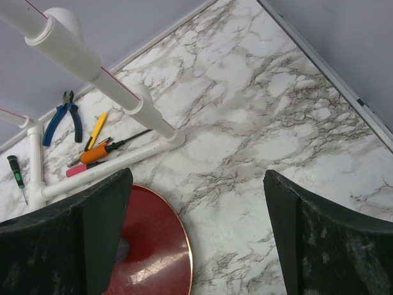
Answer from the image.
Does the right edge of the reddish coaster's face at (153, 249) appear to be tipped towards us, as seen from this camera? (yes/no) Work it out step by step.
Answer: Normal (right, down, forward): (-0.37, -0.26, -0.89)
Result: yes
